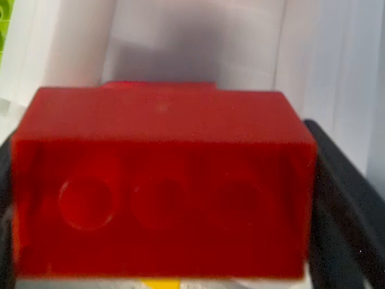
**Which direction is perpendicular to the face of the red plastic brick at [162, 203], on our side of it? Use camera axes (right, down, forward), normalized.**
x=0.12, y=0.47, z=-0.88

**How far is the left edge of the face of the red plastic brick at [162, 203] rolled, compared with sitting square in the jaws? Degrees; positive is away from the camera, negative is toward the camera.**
-1

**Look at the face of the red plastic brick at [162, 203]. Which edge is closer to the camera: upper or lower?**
the upper edge

